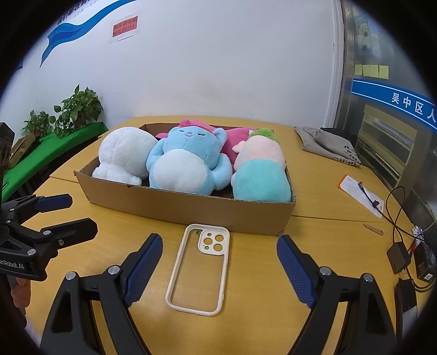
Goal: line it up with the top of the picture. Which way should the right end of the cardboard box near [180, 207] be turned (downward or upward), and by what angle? turn it 9° upward
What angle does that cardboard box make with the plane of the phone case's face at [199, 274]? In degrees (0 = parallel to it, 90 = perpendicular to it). 1°
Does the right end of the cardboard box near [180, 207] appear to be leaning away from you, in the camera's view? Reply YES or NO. NO
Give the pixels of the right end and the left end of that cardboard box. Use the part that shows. [293, 221] and [71, 185]
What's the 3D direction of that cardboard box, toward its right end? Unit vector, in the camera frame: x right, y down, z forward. x=0.99, y=0.12, z=-0.07
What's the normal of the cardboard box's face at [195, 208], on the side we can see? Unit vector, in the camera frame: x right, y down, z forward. x=-0.14, y=0.58, z=-0.80
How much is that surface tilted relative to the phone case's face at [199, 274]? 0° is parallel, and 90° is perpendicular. 88°
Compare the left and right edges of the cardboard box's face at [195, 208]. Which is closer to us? the right edge
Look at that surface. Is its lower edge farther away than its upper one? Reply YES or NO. YES
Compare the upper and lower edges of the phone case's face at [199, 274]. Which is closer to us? the lower edge
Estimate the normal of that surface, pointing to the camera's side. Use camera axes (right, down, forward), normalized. x=0.05, y=-0.83, z=-0.55
